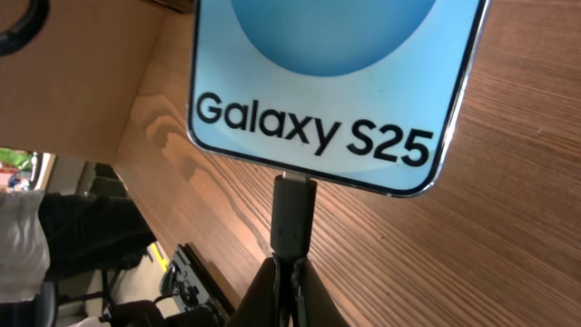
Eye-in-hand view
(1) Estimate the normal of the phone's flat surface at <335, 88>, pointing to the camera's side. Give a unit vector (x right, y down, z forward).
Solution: [-0.27, 0.17, -0.95]
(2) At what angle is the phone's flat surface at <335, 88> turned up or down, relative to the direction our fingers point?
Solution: Up by 14°
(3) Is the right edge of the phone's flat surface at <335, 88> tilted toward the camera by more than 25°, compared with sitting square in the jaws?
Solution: No
